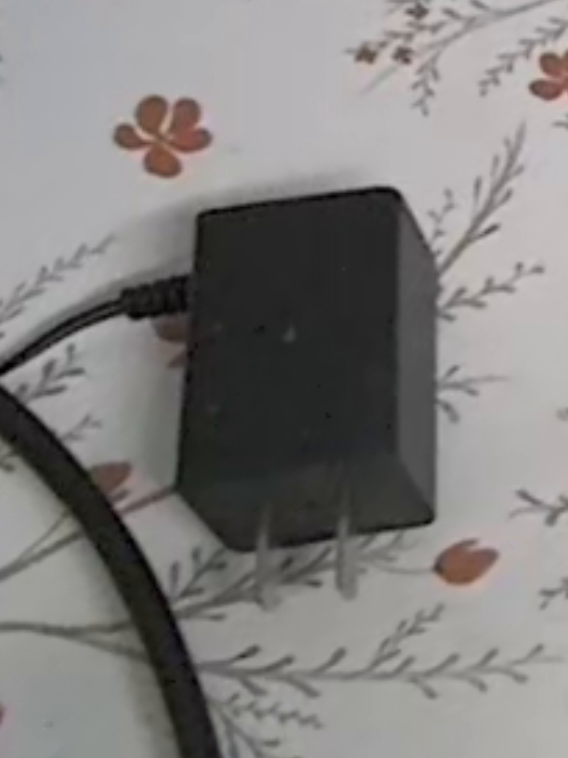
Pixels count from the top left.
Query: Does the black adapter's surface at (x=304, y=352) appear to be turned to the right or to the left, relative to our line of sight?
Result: left
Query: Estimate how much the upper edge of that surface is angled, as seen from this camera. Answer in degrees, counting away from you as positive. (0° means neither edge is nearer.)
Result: 30
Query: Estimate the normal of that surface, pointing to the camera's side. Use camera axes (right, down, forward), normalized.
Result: x=-0.28, y=-0.46, z=-0.84
